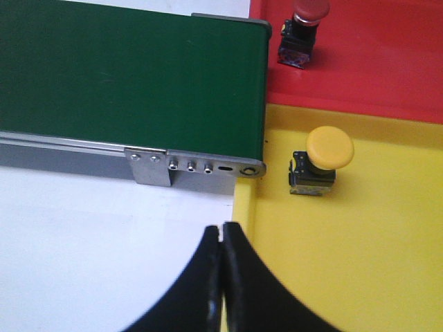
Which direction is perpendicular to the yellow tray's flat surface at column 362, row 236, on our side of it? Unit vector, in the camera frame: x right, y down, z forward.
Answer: x=0.05, y=-0.43, z=-0.90
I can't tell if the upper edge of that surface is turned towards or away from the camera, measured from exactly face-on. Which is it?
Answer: Away.
